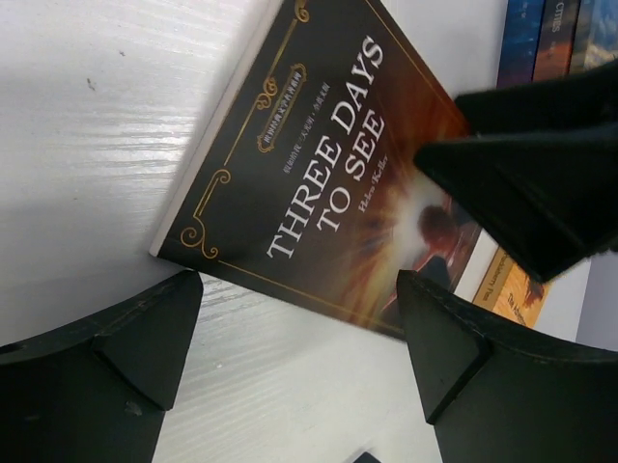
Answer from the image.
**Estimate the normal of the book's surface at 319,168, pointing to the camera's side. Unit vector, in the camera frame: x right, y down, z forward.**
x=0.63, y=0.20, z=-0.75

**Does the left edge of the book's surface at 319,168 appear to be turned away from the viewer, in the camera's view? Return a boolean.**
false

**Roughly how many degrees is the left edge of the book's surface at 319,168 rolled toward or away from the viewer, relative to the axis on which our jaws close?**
toward by 39°

